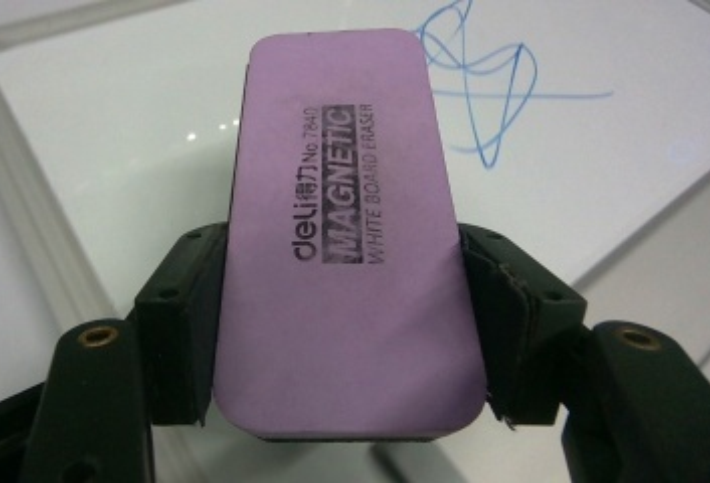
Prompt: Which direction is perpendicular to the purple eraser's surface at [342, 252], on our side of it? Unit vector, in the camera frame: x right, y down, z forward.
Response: (0.10, -0.42, -0.90)

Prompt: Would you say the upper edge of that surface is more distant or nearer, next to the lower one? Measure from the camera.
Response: More distant

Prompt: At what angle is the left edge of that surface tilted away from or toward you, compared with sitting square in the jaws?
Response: Away by 1 deg

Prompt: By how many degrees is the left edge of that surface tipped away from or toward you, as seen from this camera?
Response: Toward by 4 deg

